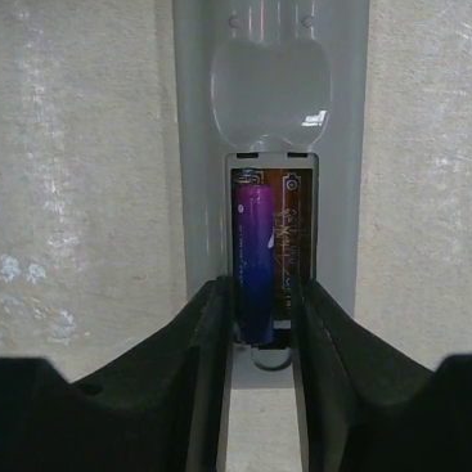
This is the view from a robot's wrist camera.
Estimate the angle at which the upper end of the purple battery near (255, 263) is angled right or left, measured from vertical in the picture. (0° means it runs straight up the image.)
0 degrees
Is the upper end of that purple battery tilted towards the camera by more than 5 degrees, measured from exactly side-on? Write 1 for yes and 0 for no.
1
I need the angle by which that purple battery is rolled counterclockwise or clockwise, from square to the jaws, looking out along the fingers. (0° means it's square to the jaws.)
0 degrees
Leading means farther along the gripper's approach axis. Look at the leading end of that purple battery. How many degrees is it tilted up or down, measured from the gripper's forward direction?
Up by 52 degrees
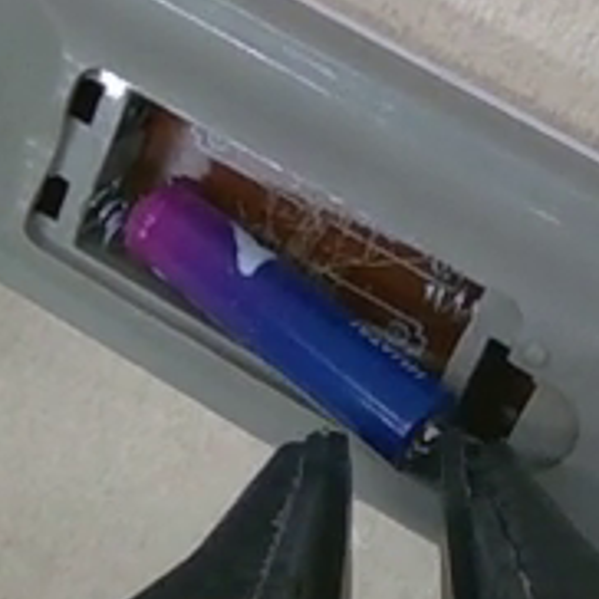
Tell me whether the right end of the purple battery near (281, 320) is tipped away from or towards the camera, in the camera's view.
Towards
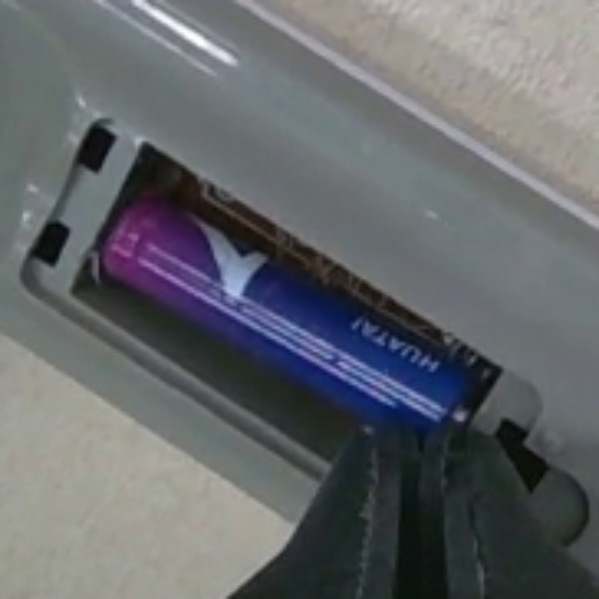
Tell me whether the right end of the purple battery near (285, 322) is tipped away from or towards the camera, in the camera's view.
Towards
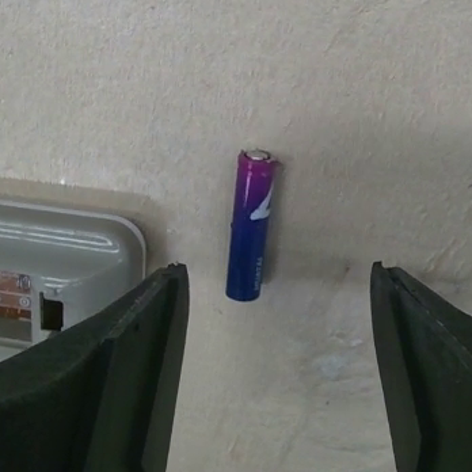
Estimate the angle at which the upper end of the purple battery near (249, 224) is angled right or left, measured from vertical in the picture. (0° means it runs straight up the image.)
Right by 6 degrees
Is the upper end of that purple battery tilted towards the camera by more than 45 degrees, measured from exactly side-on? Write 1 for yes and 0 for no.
0
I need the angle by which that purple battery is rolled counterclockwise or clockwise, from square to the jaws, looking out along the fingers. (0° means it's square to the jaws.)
Clockwise by 8 degrees
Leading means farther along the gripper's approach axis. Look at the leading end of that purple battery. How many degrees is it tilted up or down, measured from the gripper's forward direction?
Up by 60 degrees
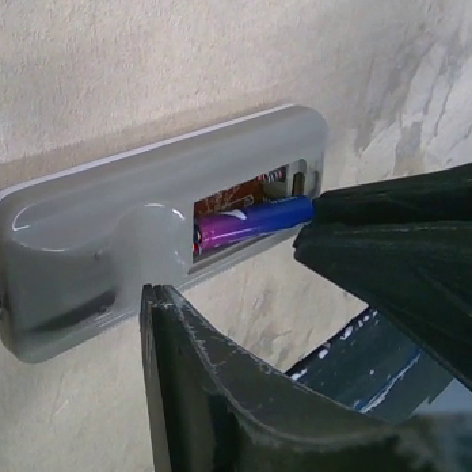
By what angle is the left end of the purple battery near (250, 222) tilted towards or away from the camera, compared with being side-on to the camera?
Towards by 36 degrees
